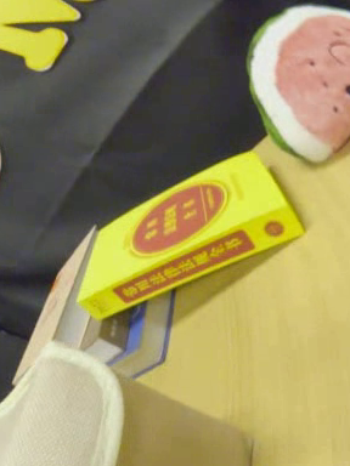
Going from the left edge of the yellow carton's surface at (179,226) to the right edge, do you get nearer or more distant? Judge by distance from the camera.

nearer

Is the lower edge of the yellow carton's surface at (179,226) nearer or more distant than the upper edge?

nearer

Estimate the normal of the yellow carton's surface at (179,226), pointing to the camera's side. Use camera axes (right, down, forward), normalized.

x=-0.57, y=-0.68, z=-0.46

